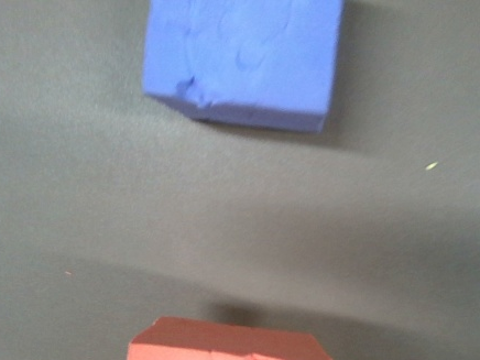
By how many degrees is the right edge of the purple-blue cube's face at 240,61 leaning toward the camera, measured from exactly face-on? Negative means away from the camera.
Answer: 5
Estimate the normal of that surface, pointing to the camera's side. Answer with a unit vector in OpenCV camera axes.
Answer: x=-0.08, y=0.03, z=-1.00
